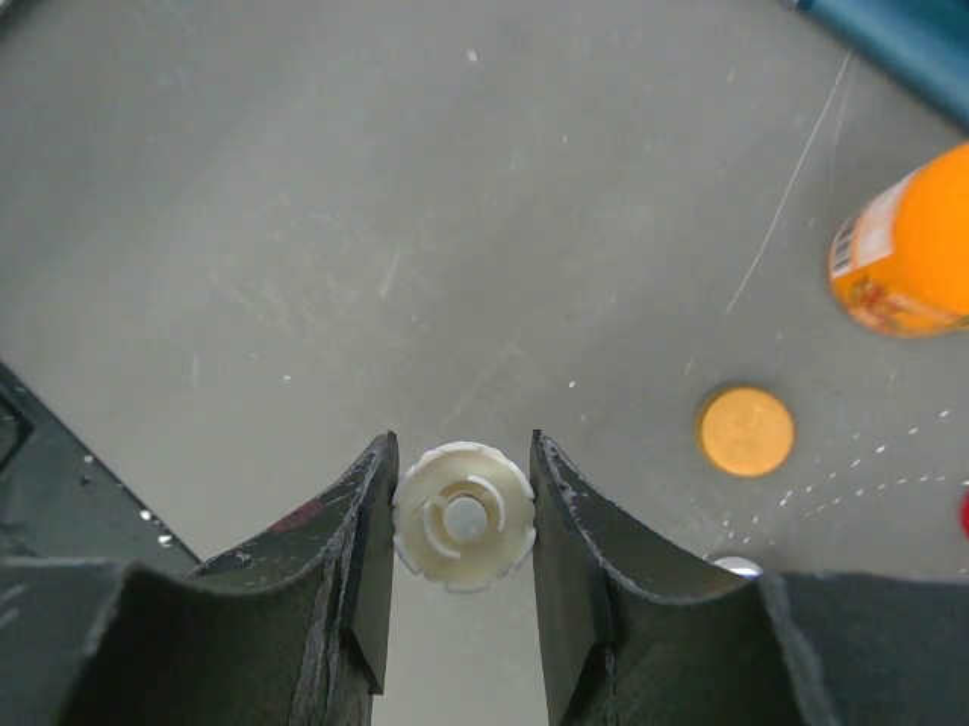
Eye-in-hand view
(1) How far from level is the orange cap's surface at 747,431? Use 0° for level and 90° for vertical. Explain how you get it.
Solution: Normal (right, down, forward): (-0.14, -0.08, -0.99)
Up: (-0.14, -0.04, -0.99)
Result: 2 degrees
